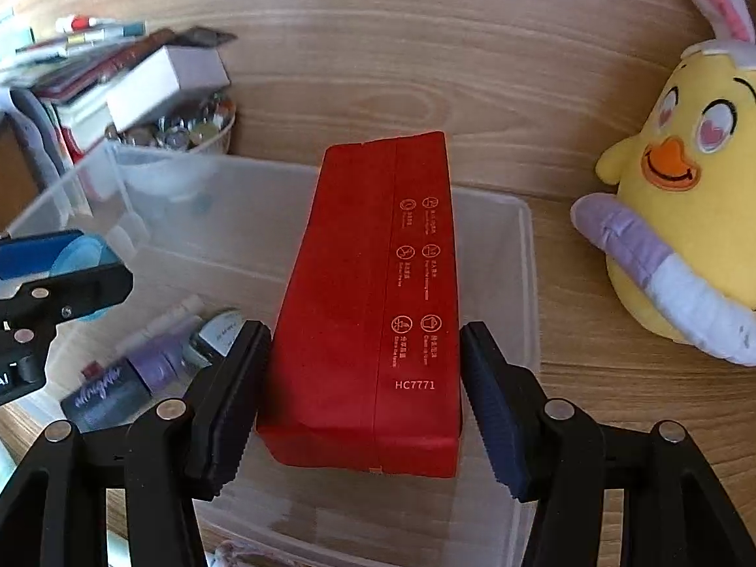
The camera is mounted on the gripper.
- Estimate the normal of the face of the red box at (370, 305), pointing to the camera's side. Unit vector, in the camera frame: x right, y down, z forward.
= (-0.15, -0.59, -0.79)
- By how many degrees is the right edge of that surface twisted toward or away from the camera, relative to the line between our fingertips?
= 10 degrees toward
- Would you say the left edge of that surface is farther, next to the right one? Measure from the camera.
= yes
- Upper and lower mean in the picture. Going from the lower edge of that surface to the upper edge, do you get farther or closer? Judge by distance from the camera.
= farther
